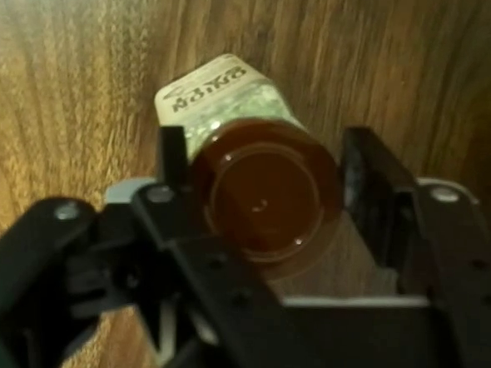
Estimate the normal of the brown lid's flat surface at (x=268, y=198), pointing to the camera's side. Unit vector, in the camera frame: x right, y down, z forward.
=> x=0.11, y=0.13, z=-0.99
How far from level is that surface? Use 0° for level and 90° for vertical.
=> 13 deg.
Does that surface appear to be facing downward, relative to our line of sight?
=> Yes.
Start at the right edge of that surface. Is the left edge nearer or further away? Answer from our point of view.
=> Nearer.
